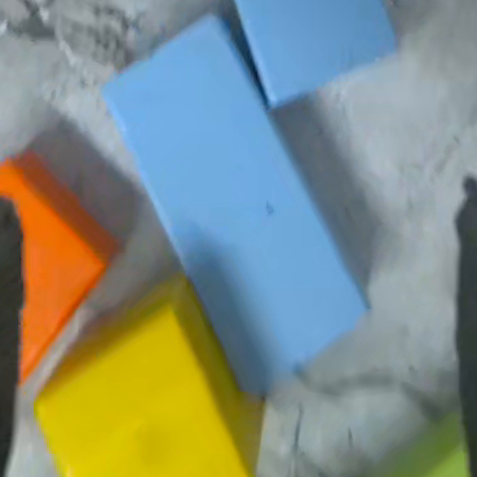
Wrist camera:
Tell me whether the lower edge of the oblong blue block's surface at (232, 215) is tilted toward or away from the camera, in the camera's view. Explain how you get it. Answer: Normal (right, down, forward): x=-0.07, y=0.23, z=-0.97
Result: Away
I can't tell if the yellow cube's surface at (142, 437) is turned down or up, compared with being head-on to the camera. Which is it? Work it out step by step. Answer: Normal (right, down, forward): x=-0.08, y=0.22, z=-0.97
Result: Down
